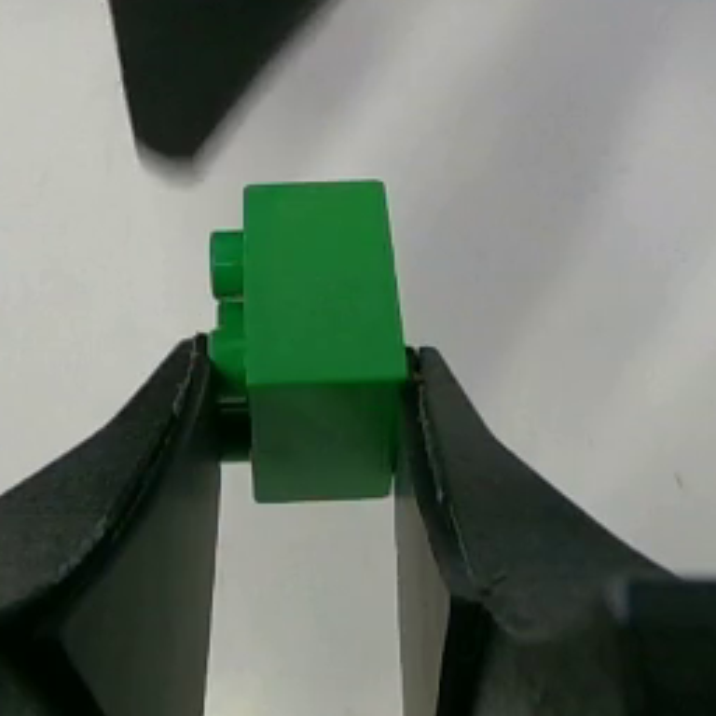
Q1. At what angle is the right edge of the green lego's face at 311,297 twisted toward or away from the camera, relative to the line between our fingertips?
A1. Away from the camera by 1 deg.

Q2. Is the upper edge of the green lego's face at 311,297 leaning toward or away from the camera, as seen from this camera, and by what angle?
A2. Away from the camera by 34 deg.

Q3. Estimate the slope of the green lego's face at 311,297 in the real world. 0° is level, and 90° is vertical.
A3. 11 deg.

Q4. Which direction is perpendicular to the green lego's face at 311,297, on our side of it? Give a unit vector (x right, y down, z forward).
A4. (0.02, -0.52, -0.86)

